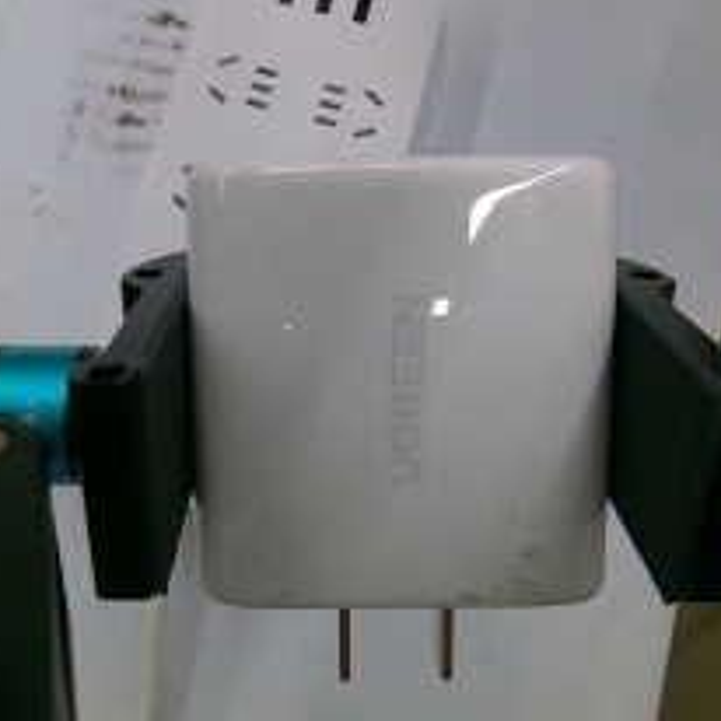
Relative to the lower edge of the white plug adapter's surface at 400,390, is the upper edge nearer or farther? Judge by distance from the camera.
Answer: nearer
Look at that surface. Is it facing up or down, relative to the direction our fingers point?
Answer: up
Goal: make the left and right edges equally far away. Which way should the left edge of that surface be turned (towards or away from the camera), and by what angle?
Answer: turn it 4 deg away from the camera
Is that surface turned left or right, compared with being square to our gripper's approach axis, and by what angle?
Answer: 2 deg left
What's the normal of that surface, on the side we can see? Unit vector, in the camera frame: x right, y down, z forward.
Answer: x=0.02, y=0.15, z=-0.99
